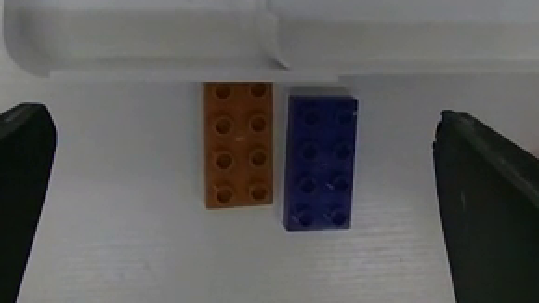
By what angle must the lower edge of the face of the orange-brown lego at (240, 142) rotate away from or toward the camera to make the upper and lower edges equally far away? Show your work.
Normal (right, down, forward): (0.23, 0.25, -0.94)
Result: Turn it 14 deg toward the camera.
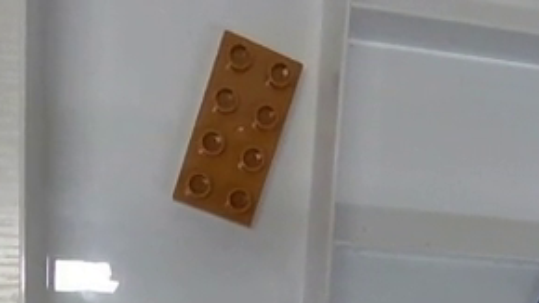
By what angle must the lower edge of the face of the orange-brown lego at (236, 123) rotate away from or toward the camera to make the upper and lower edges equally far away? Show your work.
Normal (right, down, forward): (0.16, -0.13, -0.98)
Result: Turn it 10 deg away from the camera.
